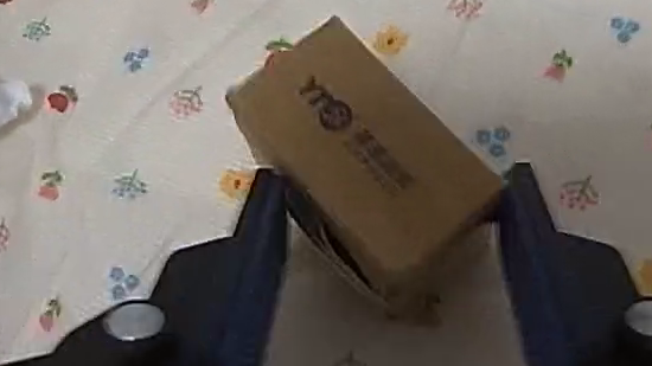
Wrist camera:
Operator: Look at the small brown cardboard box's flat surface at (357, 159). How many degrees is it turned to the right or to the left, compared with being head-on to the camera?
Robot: to the left by 6°
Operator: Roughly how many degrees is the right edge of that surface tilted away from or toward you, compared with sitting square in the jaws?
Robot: toward me by 3°
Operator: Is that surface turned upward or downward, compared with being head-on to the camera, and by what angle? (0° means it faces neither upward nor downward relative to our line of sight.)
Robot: upward by 25°
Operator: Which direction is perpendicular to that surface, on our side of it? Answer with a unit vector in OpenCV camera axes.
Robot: (-0.13, -0.39, -0.91)
